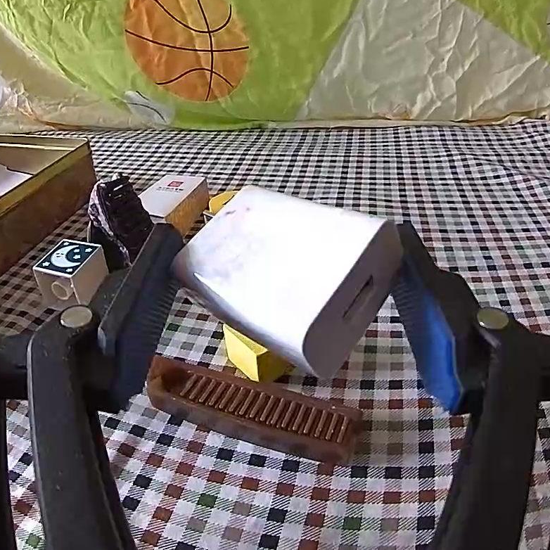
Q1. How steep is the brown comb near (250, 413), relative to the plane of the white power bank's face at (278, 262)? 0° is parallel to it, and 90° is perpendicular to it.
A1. 12 degrees.

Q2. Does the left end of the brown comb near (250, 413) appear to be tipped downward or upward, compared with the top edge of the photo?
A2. Up.

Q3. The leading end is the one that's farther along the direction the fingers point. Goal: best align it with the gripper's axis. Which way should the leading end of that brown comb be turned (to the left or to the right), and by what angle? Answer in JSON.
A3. {"turn": "right", "degrees": 69}

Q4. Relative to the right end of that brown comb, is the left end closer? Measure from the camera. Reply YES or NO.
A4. NO

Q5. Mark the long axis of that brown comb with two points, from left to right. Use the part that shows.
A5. (147, 375) and (356, 438)

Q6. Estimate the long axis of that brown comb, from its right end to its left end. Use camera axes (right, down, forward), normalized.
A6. (-0.93, -0.18, 0.33)

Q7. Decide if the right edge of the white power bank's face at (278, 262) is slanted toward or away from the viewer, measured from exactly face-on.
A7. Toward.

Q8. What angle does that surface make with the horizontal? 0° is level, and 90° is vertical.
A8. 23 degrees.

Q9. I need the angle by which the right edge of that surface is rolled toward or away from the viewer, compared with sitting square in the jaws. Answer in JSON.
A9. {"direction": "toward", "degrees": 22}

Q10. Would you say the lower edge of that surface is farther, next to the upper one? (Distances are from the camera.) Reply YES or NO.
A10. NO

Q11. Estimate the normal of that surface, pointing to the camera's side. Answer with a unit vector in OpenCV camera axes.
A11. (-0.37, -0.59, -0.72)

